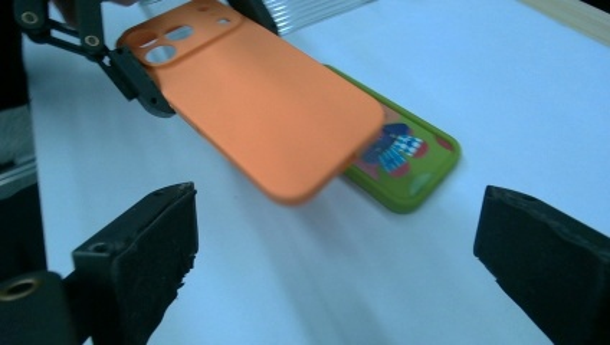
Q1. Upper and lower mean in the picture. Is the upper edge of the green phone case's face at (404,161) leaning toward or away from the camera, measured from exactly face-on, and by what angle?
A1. Away by 36 degrees

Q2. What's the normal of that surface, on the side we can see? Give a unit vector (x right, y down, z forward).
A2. (-0.08, -0.55, -0.83)

